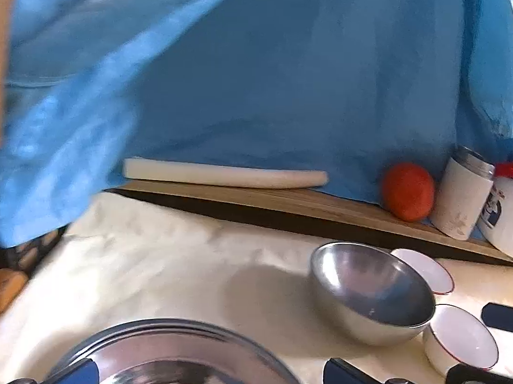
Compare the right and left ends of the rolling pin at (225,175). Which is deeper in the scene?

The right end.

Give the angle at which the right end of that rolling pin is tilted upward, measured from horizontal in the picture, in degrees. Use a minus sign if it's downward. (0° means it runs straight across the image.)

-4

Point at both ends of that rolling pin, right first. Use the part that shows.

(327,185) and (122,171)

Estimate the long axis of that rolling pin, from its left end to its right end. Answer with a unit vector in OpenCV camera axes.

x=0.95, y=0.07, z=0.30

